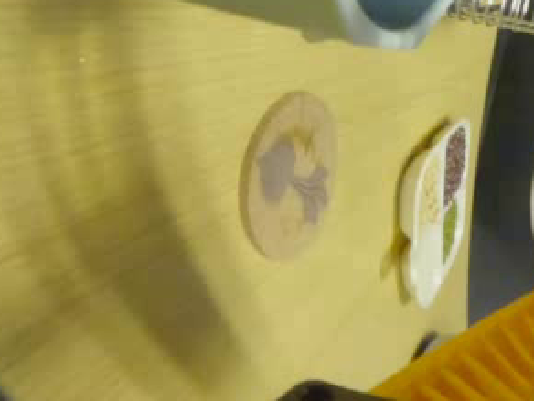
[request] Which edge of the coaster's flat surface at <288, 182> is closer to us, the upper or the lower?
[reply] the upper edge
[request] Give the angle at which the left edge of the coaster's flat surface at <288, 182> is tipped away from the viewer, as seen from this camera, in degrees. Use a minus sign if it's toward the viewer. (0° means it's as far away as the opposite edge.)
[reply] -61
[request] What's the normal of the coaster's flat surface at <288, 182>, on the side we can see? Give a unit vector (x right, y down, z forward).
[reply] (0.84, 0.21, -0.49)
